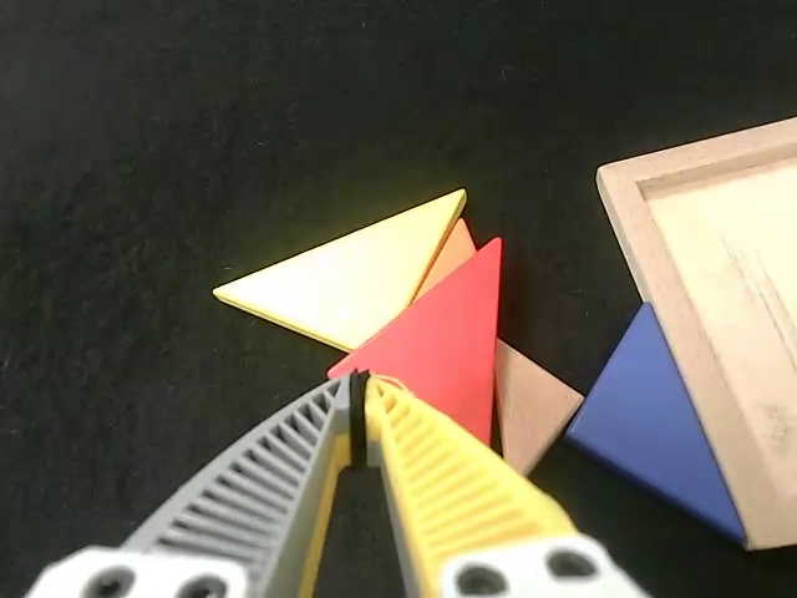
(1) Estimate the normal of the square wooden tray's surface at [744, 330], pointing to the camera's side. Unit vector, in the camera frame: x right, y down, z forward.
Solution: (-0.11, -0.43, -0.90)
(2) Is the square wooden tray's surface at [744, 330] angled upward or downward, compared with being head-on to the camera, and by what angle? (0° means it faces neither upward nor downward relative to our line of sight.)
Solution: up by 24°
